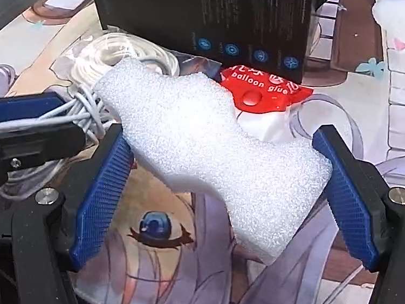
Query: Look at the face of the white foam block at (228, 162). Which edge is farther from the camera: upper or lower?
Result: Upper
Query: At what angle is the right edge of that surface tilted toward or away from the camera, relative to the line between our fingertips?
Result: 7 degrees toward
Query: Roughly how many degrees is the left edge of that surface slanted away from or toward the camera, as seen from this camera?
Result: 6 degrees away
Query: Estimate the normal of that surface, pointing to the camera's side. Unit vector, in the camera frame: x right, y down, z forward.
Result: [-0.17, -0.37, -0.92]
